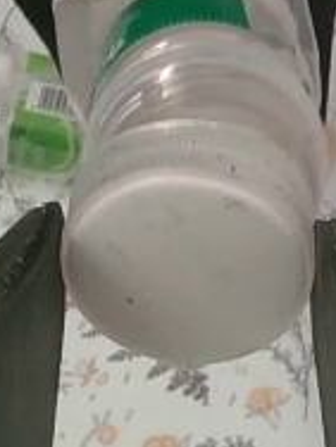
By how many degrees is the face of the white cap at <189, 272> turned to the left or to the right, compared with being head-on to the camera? 2 degrees left
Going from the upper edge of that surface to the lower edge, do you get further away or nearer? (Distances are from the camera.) further away
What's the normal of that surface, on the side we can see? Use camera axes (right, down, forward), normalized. x=-0.05, y=0.56, z=-0.82
